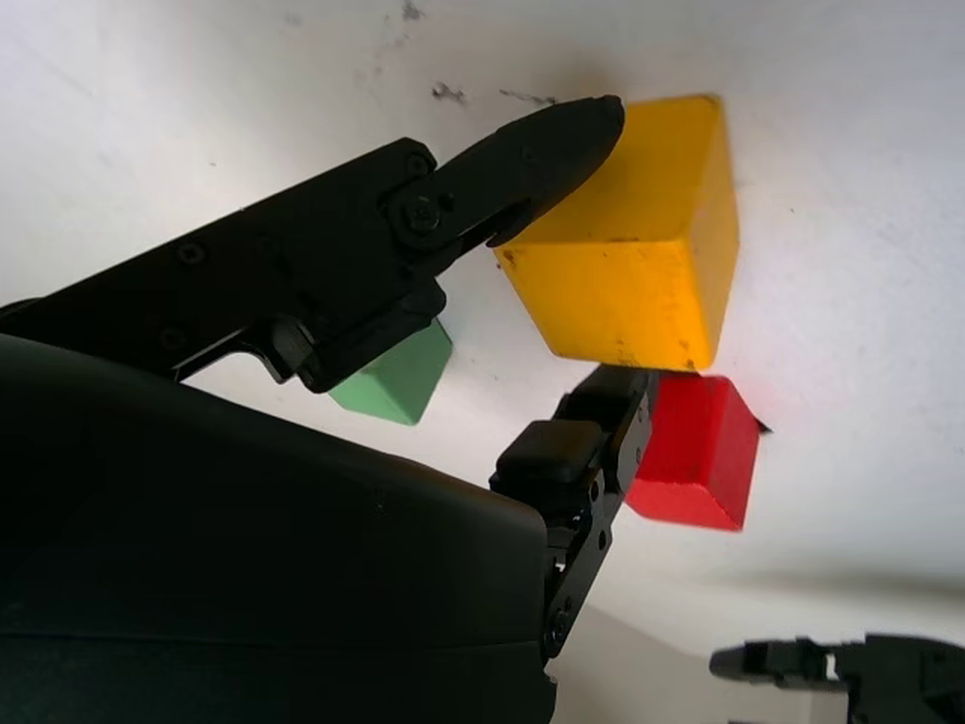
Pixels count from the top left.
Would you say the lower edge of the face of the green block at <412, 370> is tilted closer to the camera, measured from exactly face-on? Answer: Nope.
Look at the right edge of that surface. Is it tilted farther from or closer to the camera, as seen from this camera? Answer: Farther.
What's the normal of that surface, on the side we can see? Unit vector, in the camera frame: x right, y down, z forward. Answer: x=0.90, y=0.13, z=-0.42
